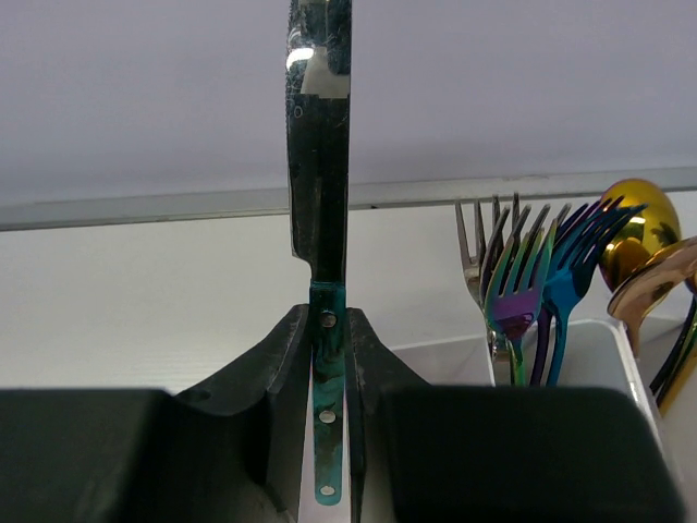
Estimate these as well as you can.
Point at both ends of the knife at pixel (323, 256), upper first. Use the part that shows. (315, 0) and (331, 505)
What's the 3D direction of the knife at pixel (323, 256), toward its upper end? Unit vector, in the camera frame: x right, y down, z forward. x=0.00, y=-0.92, z=-0.40
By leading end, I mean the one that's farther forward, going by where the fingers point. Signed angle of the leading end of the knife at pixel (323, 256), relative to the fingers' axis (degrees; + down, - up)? -64
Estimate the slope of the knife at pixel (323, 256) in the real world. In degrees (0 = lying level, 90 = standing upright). 51°
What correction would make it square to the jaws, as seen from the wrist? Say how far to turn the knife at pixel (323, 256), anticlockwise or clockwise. Turn it clockwise by 1°
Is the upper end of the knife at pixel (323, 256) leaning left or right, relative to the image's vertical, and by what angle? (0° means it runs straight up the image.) Left by 2°
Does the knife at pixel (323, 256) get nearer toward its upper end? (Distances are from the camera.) Yes
